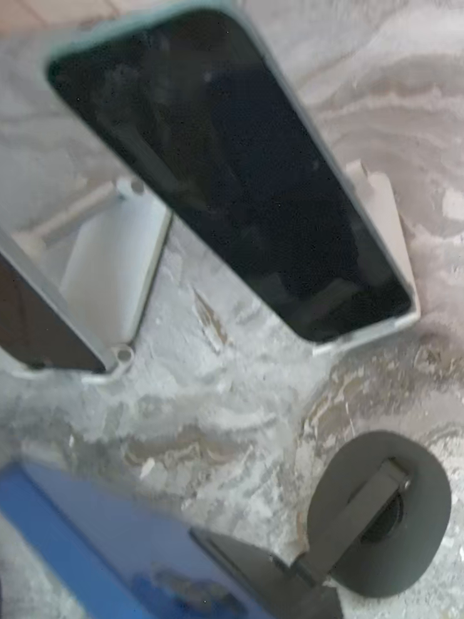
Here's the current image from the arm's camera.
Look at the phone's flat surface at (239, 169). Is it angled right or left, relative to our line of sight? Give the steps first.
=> Normal (right, down, forward): [-0.18, 0.69, -0.70]
Result: left
